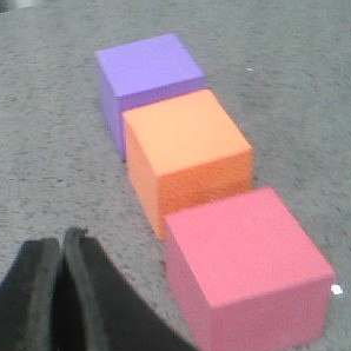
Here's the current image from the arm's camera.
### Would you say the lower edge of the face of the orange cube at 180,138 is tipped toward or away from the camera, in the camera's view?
Toward

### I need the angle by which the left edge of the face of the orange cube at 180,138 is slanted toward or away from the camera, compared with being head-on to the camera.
Away by 2°

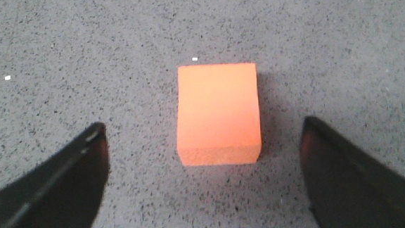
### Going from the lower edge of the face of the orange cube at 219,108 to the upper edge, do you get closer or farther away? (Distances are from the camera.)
Farther away

